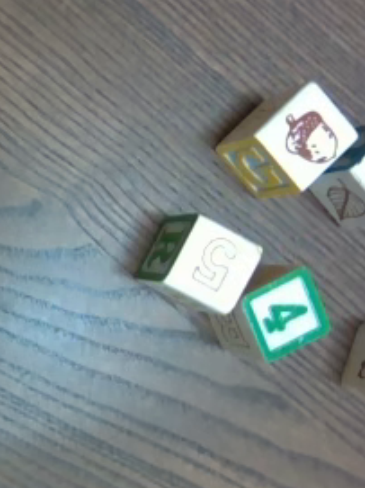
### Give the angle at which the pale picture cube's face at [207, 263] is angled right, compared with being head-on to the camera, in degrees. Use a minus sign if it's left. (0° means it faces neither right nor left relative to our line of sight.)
28

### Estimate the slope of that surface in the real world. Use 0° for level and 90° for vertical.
2 degrees

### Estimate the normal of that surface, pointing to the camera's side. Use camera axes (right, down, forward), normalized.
[0.43, 0.01, -0.90]

